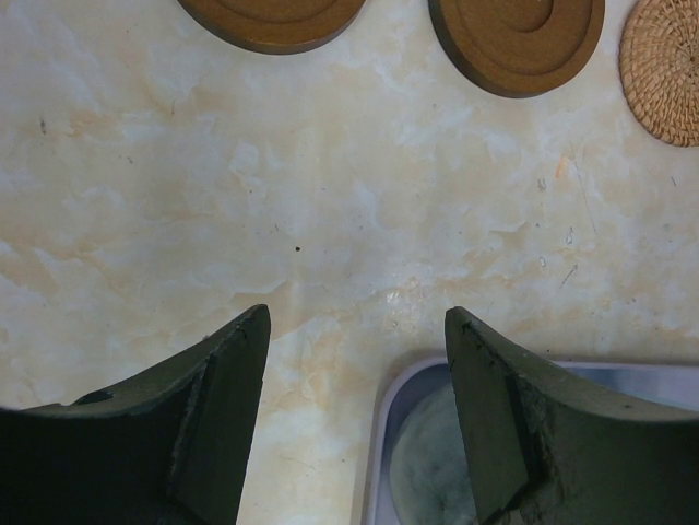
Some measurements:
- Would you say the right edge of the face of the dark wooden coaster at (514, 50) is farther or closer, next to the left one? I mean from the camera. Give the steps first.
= Normal (right, down, forward): (0.25, 0.06, -0.97)
Result: Farther
